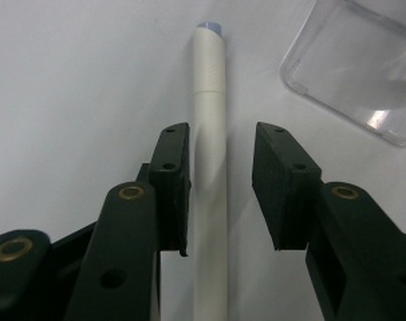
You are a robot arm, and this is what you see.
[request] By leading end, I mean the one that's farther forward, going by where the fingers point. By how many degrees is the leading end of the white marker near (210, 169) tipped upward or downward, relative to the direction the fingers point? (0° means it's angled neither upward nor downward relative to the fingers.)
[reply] 68° up
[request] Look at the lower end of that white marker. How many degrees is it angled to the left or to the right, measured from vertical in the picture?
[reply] 0°
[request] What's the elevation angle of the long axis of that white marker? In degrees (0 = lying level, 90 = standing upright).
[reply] 2°
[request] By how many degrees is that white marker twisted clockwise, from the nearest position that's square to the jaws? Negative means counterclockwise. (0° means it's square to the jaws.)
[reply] 0
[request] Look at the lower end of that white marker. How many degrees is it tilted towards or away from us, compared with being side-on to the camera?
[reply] 3° towards
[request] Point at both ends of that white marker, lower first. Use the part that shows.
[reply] (210, 320) and (209, 23)
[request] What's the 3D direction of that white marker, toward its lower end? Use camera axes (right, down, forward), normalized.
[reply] (0.00, 1.00, -0.07)
